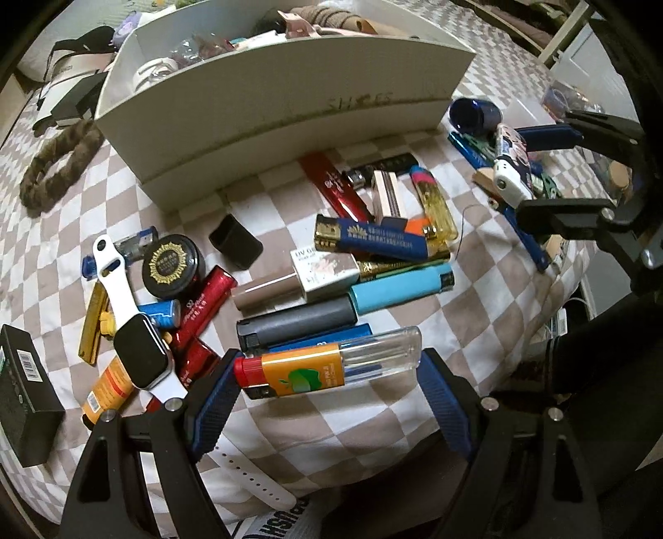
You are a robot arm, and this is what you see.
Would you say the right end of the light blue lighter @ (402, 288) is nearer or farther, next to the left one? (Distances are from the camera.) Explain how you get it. Ends: right (452, 271); left (352, 304)
Axis, left to right (right, down, forward): x=0.94, y=-0.26, z=0.21
Result: Farther.
